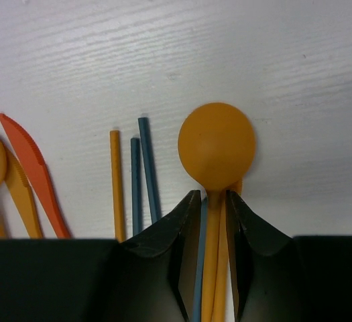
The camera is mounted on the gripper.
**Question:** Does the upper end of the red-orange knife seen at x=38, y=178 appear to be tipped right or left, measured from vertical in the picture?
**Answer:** Left

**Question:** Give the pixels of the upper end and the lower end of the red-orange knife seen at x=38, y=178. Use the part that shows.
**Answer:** x=9, y=111 and x=65, y=239

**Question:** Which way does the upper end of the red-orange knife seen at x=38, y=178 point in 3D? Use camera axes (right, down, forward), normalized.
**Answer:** x=-0.29, y=-0.94, z=-0.19

